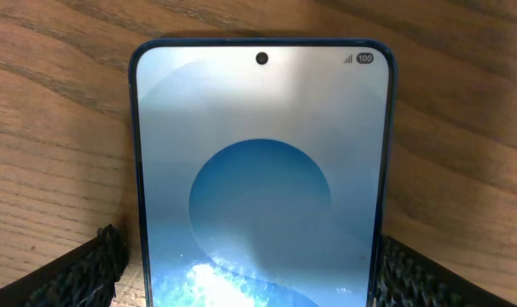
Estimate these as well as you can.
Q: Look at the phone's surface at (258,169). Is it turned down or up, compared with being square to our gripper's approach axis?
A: Up.
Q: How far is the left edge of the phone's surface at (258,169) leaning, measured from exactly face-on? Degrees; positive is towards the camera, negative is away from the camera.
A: 3
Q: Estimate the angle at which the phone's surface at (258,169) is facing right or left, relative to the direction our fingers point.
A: 0 degrees.
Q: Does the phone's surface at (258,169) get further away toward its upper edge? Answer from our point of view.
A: No.
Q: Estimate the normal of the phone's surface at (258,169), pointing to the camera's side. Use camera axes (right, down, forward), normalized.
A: x=0.05, y=0.19, z=-0.98
